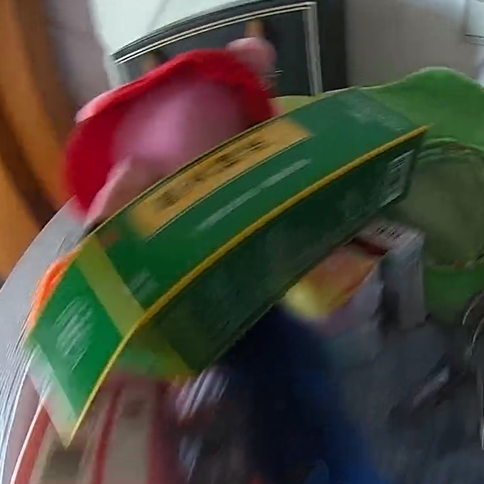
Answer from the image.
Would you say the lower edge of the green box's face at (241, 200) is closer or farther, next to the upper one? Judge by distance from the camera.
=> closer
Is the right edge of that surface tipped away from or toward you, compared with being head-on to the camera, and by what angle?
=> 7 degrees toward me
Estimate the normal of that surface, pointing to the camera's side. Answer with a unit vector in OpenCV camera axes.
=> [-0.10, -0.59, -0.80]
